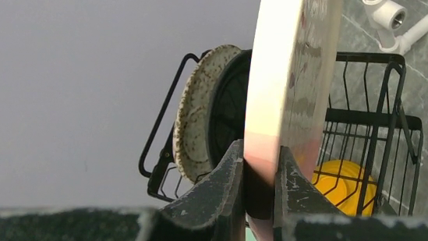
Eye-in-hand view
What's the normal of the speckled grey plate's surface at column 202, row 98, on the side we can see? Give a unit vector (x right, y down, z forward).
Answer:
(0.78, 0.12, -0.61)
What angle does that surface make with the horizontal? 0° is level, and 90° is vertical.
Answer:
88 deg
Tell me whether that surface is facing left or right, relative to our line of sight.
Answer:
right
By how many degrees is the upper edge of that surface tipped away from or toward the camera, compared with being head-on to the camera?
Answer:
7 deg toward
